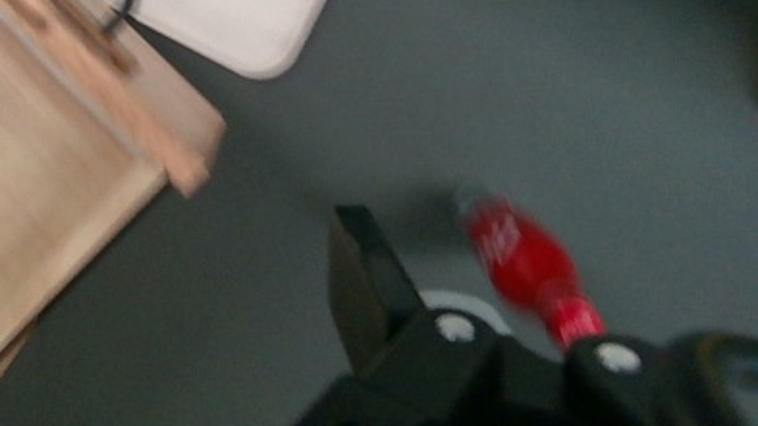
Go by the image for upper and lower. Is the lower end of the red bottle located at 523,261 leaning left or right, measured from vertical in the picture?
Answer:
right
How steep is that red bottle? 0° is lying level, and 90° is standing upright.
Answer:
70 degrees
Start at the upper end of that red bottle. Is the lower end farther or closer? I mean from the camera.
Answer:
closer
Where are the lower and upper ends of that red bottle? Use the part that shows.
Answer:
589,340 and 465,191
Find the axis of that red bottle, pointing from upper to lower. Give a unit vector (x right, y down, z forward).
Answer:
(0.31, 0.55, -0.78)
